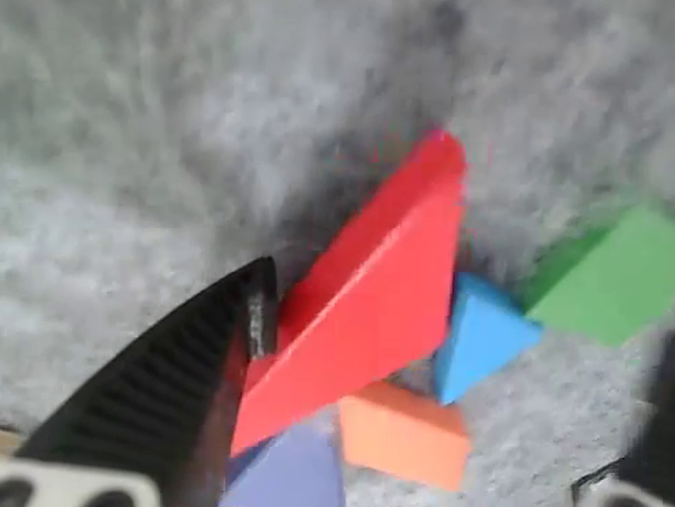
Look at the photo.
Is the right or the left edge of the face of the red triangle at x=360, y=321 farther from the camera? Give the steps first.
Normal (right, down, forward): (0.35, 0.70, -0.62)
Result: Right
